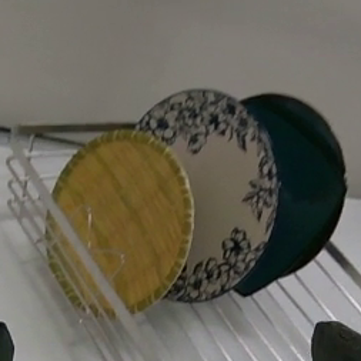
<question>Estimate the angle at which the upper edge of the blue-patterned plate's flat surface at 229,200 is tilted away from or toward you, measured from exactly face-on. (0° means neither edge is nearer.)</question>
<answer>5 degrees away.</answer>
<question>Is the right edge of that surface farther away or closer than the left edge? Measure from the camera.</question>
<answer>Closer.</answer>
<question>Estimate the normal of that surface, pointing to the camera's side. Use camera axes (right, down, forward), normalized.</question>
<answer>[-0.65, -0.09, -0.75]</answer>
